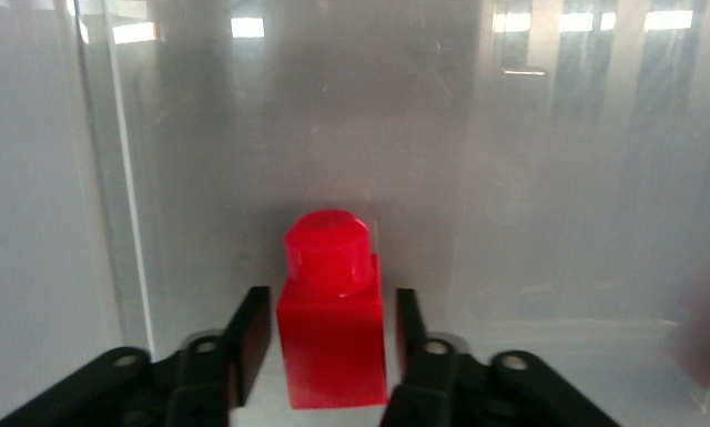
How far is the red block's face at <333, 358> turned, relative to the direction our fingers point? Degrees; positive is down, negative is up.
8
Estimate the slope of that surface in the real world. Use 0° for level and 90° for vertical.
3°
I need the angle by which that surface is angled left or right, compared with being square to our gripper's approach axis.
Left by 2°
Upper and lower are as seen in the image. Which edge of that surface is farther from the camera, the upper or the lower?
Lower
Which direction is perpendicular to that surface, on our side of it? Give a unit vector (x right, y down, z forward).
x=-0.04, y=0.33, z=-0.94
